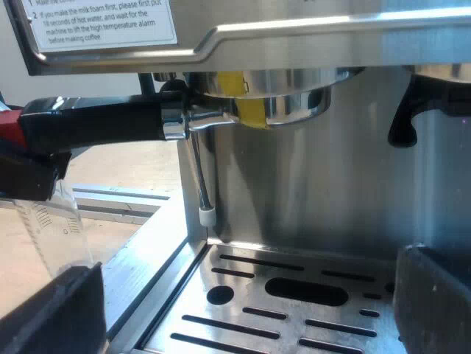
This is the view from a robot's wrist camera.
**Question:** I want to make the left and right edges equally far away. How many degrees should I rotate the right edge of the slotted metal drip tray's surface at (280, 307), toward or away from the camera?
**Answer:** Turn it 6° away from the camera

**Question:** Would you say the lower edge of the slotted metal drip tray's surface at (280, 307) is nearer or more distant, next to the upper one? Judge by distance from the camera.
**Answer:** Nearer

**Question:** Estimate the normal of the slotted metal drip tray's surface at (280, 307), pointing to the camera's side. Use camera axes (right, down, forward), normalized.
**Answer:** (-0.13, -0.88, -0.46)

